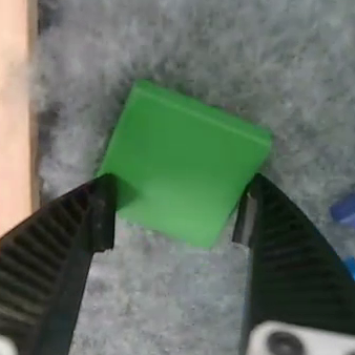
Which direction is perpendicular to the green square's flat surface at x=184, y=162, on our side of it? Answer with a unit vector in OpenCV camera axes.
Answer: [-0.04, 0.56, -0.83]
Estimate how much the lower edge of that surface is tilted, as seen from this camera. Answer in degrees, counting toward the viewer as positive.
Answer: -32
